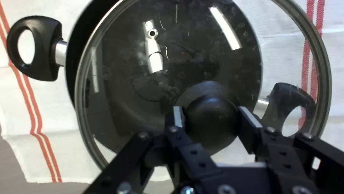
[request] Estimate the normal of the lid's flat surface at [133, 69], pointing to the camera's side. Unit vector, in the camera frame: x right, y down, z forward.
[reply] x=0.00, y=0.25, z=-0.97
